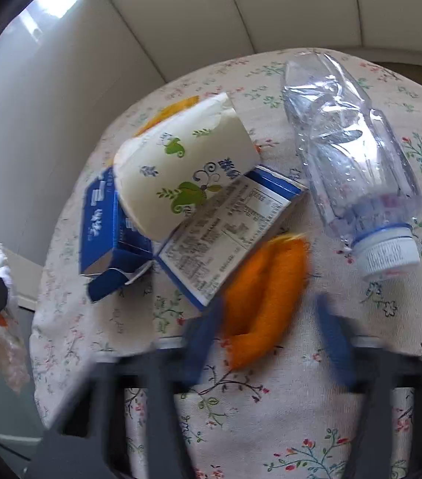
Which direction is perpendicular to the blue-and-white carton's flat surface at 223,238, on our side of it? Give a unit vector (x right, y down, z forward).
x=-0.46, y=-0.34, z=-0.82
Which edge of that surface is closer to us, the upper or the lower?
The lower edge.
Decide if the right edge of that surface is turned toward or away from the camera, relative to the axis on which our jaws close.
Toward the camera.
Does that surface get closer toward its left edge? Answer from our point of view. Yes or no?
No.
